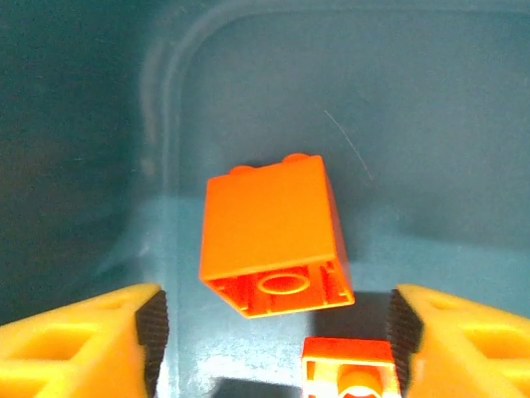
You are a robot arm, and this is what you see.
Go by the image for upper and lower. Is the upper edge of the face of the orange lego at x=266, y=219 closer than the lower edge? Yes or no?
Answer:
No
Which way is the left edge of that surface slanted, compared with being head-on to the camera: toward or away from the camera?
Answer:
Away
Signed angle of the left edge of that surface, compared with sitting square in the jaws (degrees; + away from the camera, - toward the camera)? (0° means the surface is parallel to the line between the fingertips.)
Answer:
16
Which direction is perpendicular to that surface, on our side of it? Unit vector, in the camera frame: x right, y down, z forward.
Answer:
[-0.30, -0.49, -0.82]
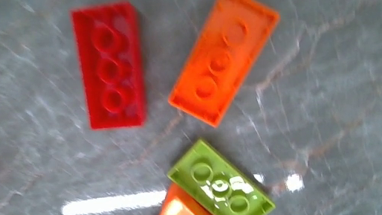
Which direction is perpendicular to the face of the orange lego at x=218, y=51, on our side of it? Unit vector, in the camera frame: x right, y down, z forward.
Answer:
[-0.02, 0.16, -0.99]
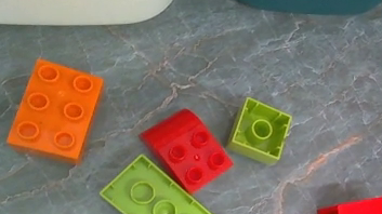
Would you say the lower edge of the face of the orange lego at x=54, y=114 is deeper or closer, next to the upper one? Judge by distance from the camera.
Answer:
Closer
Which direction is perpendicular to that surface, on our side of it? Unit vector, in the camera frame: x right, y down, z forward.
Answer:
[0.15, -0.32, -0.93]
